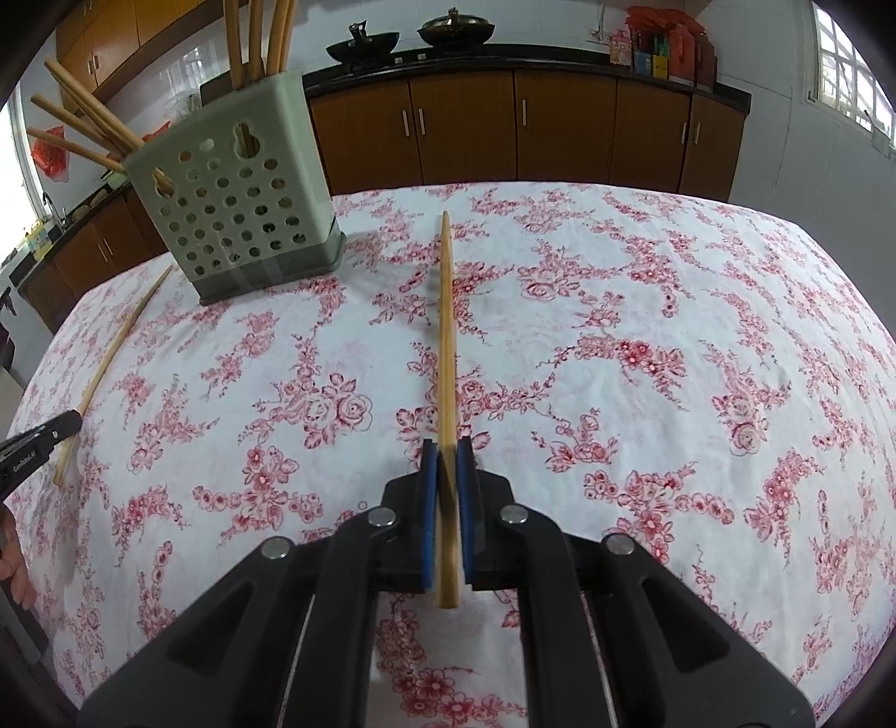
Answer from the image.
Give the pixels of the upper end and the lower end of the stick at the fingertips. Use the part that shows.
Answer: (445, 211) and (449, 608)
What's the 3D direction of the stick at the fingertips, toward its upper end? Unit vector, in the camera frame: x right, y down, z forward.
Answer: [-0.01, -0.77, 0.64]
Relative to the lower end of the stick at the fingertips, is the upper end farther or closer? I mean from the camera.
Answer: farther
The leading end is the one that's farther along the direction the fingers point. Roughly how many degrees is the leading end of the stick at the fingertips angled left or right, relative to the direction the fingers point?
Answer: 0°
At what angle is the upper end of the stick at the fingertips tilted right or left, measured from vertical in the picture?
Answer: 0°
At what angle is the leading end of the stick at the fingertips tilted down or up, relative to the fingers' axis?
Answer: 36° up
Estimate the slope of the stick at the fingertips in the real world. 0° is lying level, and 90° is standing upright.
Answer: 0°
